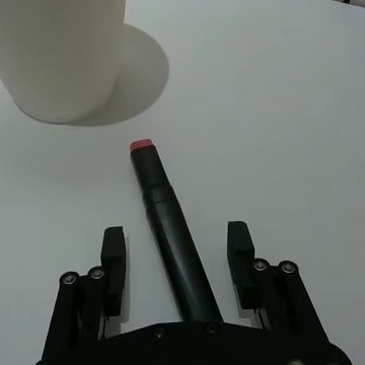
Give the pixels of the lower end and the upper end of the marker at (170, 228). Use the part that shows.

(204, 327) and (140, 140)

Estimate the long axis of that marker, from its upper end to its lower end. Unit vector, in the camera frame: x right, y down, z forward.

(0.32, 0.80, -0.51)

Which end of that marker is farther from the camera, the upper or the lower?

Upper.

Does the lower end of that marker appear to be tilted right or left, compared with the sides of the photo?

Right.

